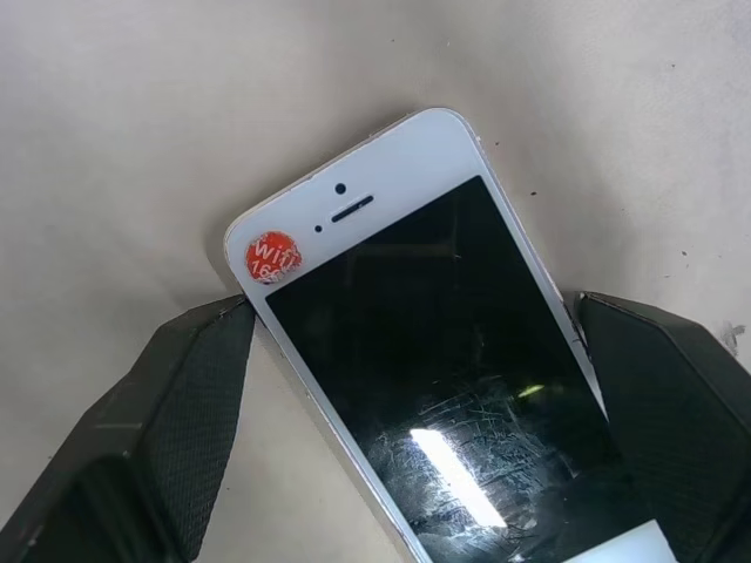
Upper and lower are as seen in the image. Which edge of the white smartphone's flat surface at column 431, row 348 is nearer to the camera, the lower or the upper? upper
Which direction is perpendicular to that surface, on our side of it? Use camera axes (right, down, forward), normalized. (-0.01, 0.13, -0.99)
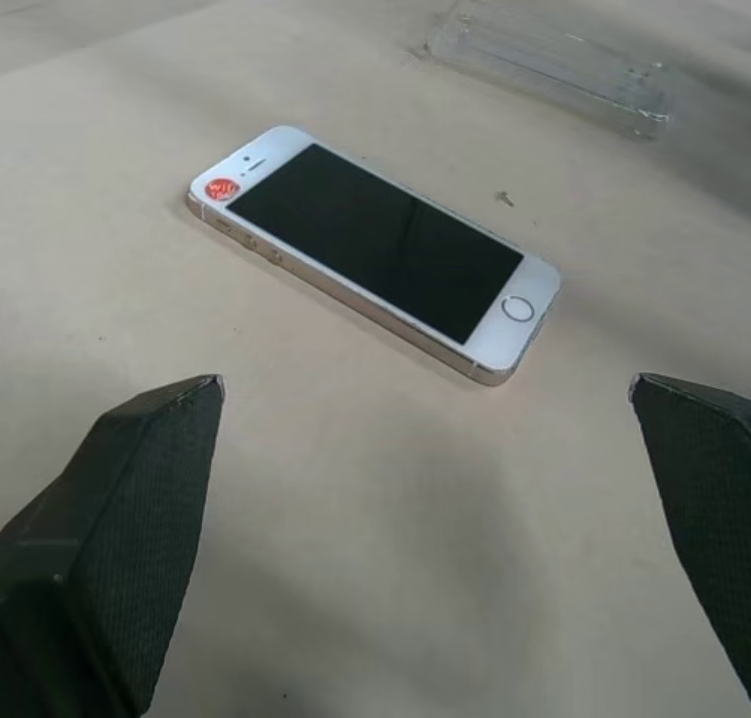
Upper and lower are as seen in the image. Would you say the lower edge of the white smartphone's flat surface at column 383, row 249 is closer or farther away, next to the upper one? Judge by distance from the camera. closer
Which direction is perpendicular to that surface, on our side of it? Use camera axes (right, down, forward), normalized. (0.19, -0.59, -0.78)
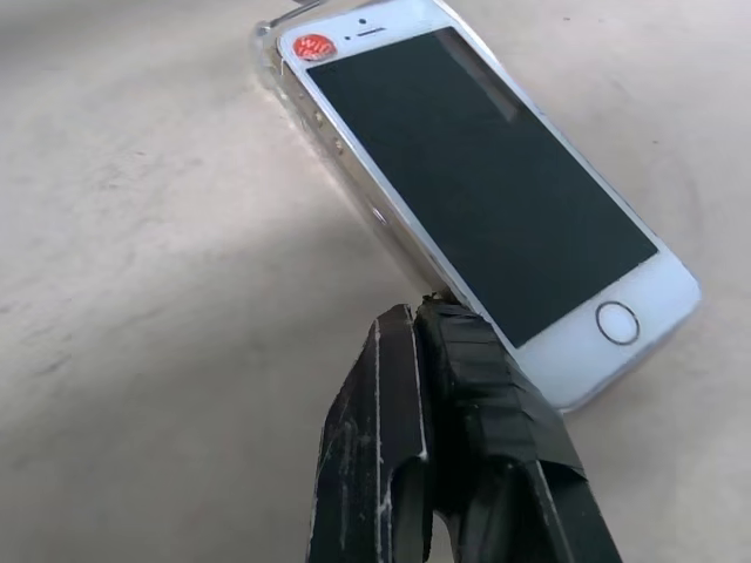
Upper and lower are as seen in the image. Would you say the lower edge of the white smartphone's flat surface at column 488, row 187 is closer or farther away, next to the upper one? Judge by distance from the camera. closer
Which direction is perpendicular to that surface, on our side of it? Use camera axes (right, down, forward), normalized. (0.13, -0.37, -0.92)
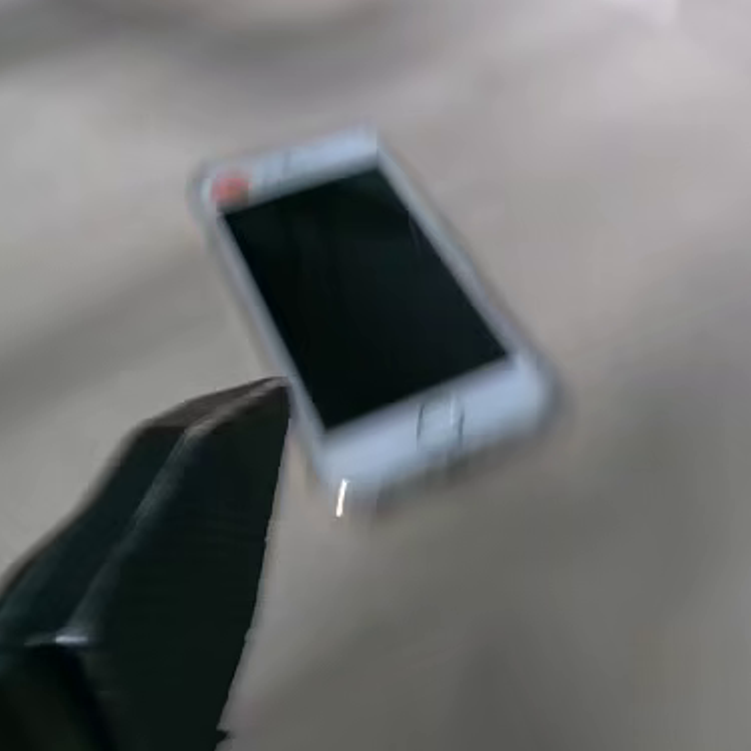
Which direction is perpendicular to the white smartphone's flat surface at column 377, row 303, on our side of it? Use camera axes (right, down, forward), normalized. (-0.06, -0.60, -0.80)
